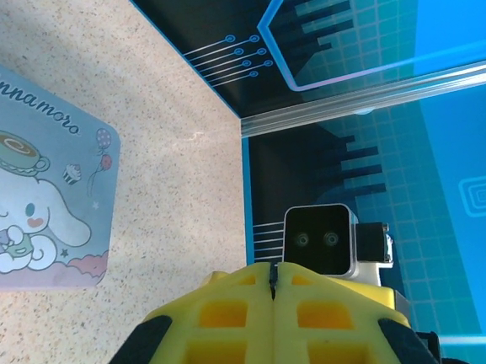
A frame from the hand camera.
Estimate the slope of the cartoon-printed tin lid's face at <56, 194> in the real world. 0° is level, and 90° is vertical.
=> 1°
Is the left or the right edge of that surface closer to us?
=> left
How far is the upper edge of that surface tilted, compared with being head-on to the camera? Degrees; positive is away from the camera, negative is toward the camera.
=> 9
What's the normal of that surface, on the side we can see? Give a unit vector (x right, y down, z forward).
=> x=0.91, y=-0.15, z=-0.38
